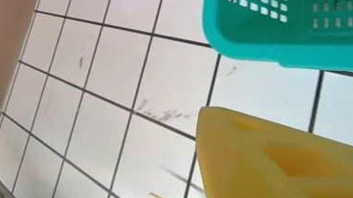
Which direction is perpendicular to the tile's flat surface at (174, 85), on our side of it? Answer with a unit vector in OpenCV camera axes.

(-0.58, -0.11, -0.81)

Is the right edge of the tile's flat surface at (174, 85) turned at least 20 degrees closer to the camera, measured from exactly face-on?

Yes

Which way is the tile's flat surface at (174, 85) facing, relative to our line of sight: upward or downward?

Up

